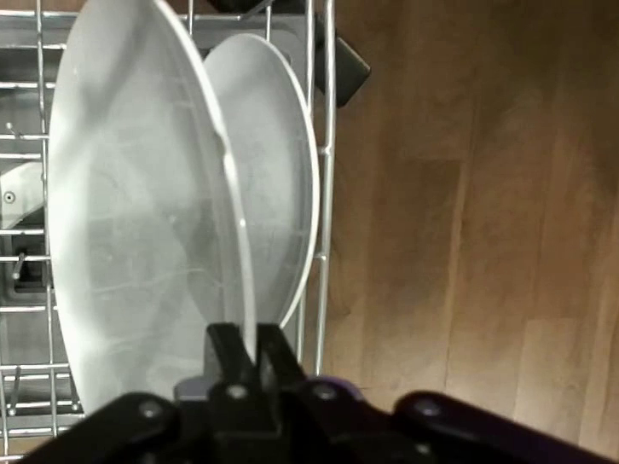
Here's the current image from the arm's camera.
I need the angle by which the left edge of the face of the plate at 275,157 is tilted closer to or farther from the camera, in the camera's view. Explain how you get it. Normal (right, down, forward): [-0.83, 0.07, -0.55]
Result: farther by 59 deg
